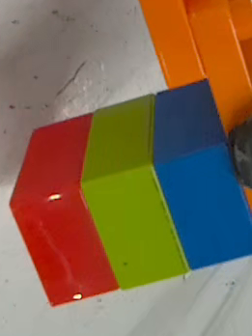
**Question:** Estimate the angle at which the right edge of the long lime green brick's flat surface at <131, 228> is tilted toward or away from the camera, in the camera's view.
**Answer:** 0°

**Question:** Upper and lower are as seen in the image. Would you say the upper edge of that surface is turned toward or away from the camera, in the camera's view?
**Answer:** toward the camera

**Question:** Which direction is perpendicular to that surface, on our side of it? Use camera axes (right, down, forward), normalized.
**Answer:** (-0.01, 0.59, -0.81)

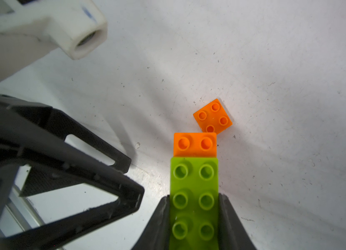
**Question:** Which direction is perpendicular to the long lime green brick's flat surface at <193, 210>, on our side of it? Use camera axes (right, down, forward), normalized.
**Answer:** (-0.17, -0.02, -0.99)

